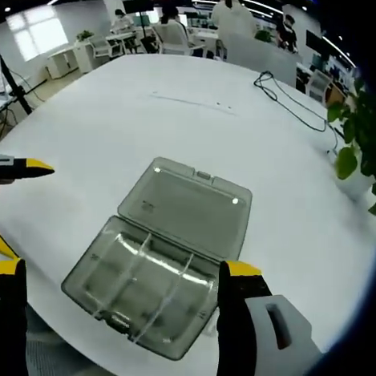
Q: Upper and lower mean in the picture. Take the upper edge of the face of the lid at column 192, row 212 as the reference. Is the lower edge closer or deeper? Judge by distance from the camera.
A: Closer.
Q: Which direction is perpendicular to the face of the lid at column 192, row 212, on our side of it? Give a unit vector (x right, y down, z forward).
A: [0.13, -0.58, -0.80]
